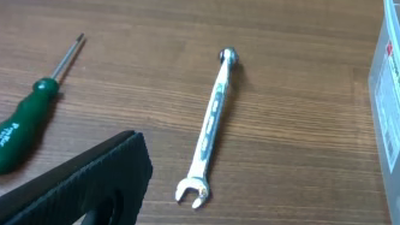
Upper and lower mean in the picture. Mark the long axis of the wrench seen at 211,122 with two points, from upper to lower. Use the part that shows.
231,47 and 188,207
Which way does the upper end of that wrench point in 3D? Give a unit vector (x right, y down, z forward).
(0.21, -0.79, 0.58)
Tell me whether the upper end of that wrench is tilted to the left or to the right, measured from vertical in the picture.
to the right
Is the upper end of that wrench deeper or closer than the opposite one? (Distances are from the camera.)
deeper
